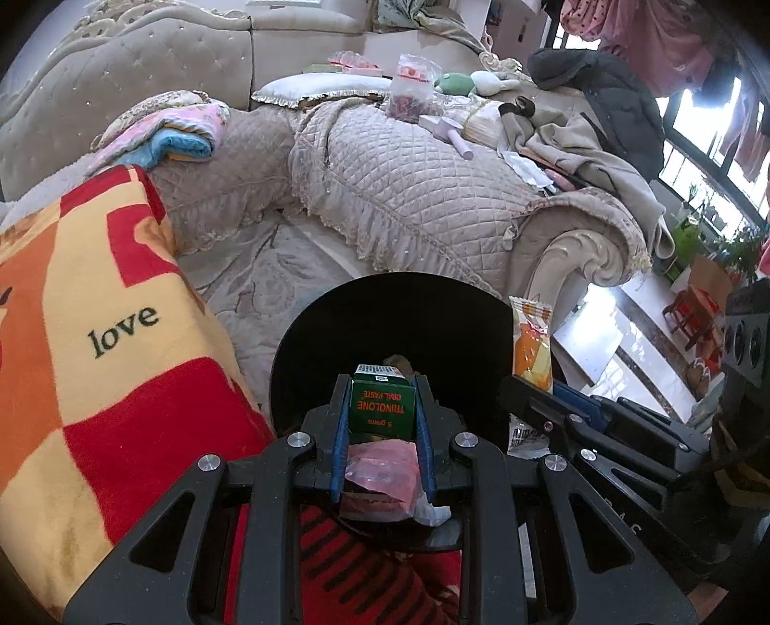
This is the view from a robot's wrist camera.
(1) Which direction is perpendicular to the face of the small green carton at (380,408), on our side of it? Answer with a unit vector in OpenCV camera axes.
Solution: x=-0.17, y=-0.12, z=-0.98
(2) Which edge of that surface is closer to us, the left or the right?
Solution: Right
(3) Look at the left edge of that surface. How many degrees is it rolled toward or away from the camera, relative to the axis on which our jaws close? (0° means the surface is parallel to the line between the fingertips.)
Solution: 11 degrees away
